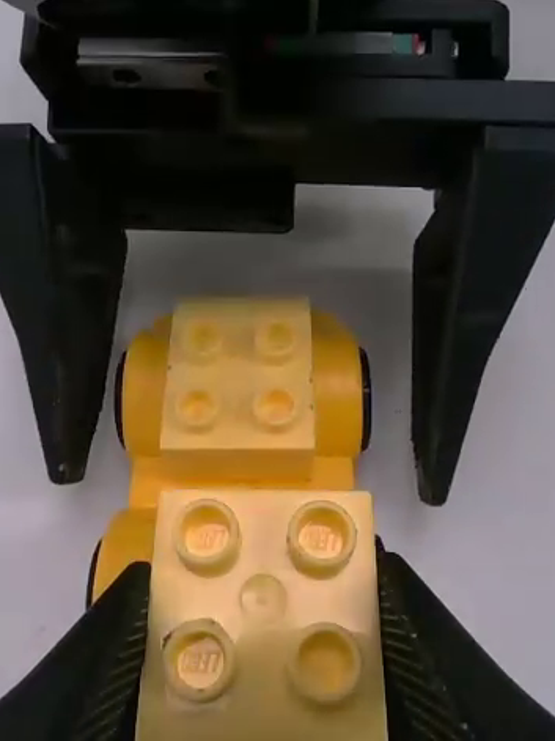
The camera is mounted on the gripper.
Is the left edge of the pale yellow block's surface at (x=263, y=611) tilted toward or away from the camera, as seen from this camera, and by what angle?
2 degrees away
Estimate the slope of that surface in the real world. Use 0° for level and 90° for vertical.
3 degrees
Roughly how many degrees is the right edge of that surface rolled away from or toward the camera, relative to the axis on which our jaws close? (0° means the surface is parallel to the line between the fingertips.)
2 degrees toward
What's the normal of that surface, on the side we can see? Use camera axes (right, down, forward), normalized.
x=-0.02, y=-0.47, z=-0.88
